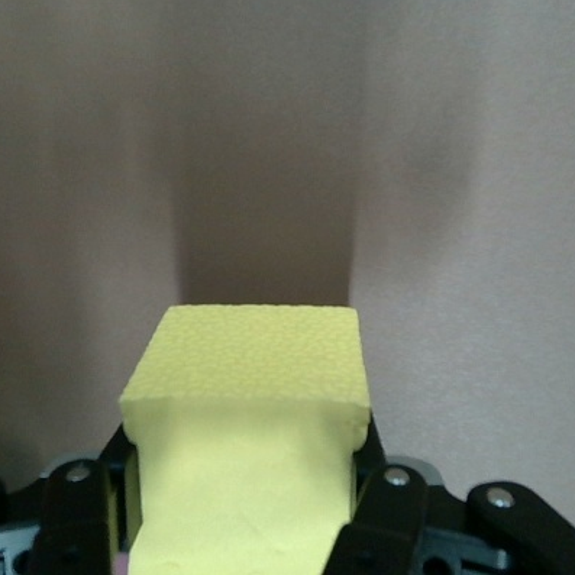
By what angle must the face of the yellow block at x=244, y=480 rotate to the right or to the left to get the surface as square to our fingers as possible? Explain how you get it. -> Normal (right, down, forward): (-0.03, 0.26, -0.97)
Fingers: (0.00, -0.18, 0.98)
Result: turn it right by 2°
